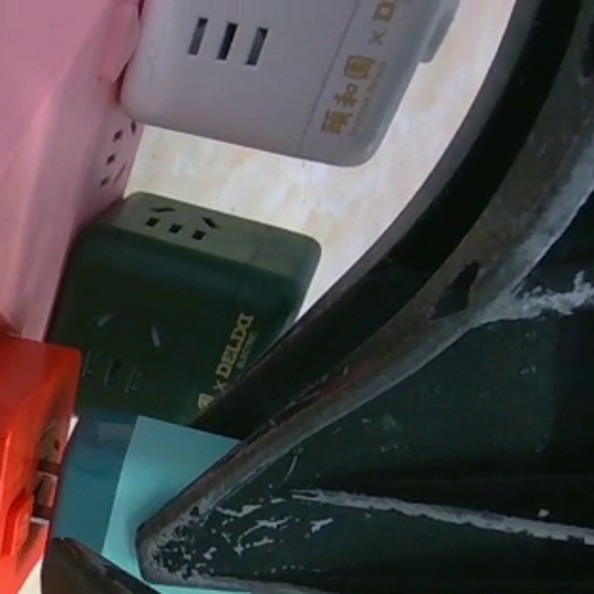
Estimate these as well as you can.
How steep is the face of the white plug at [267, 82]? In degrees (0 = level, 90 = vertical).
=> 64 degrees
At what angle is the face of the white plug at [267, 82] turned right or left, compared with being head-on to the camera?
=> left by 5 degrees
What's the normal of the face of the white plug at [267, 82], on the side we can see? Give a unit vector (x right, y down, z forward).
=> x=-0.05, y=0.32, z=-0.95
